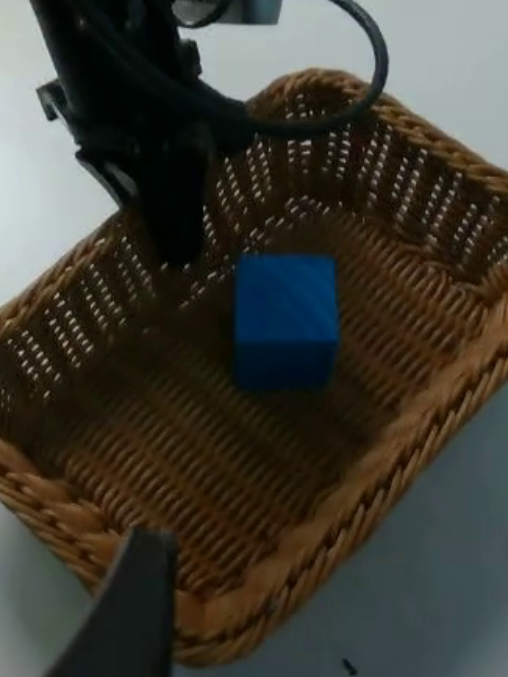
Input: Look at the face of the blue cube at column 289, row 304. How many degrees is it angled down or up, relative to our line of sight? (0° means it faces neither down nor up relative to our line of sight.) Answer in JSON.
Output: {"direction": "up", "degrees": 33}
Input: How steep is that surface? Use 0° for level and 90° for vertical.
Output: 1 deg
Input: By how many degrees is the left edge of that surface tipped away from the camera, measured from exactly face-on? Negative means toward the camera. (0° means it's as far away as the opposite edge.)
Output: -6
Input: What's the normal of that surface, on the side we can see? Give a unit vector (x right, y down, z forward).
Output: [0.05, -0.52, -0.85]
